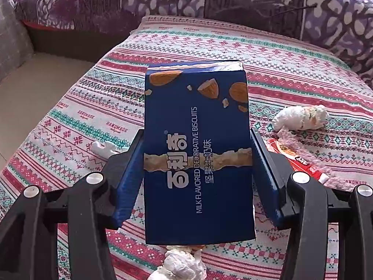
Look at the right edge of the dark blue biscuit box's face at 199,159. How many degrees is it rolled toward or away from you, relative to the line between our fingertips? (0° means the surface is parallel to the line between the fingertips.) 1° toward
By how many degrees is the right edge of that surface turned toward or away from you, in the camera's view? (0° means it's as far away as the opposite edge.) 0°
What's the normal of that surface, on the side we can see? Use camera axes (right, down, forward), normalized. [-0.05, -0.05, -1.00]
